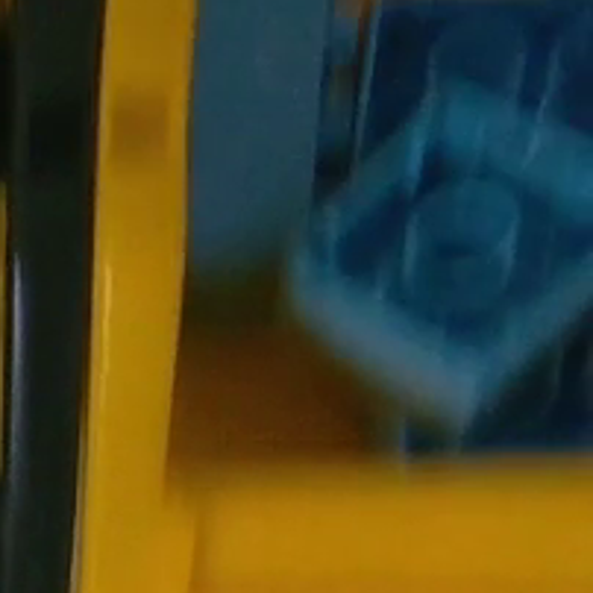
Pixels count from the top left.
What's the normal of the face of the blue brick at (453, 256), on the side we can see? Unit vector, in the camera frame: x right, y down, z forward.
[0.05, -0.48, -0.88]
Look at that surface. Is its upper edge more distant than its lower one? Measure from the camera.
Yes
